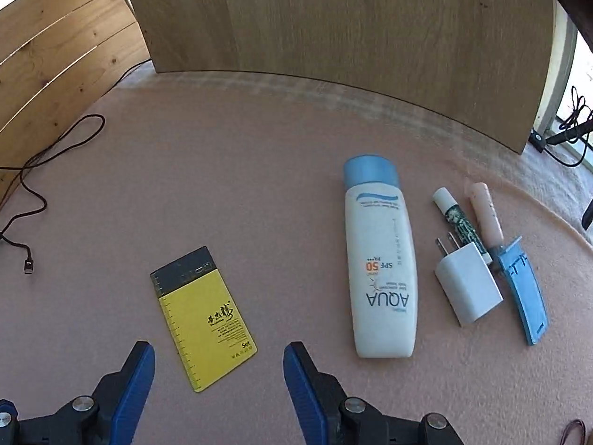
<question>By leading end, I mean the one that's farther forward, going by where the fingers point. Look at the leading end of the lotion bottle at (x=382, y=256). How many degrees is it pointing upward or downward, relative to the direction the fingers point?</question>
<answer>57 deg upward</answer>
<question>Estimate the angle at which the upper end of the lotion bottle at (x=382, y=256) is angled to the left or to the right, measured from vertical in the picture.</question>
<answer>4 deg to the left</answer>
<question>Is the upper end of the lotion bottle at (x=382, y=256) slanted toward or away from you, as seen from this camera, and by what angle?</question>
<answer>26 deg away from me</answer>
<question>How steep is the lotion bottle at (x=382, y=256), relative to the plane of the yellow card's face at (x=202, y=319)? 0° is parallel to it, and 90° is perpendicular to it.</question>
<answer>4 deg</answer>
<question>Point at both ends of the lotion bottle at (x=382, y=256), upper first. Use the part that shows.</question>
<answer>(x=368, y=154) and (x=382, y=359)</answer>
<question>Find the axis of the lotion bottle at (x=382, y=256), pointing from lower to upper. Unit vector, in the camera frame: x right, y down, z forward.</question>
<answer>(0.03, -0.87, 0.49)</answer>
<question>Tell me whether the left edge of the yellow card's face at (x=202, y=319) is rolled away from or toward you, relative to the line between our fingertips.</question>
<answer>Away from me</answer>
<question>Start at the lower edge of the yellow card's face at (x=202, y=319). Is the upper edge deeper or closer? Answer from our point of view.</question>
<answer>Deeper</answer>
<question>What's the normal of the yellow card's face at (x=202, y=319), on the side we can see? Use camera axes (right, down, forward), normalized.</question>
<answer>(-0.05, -0.55, -0.83)</answer>
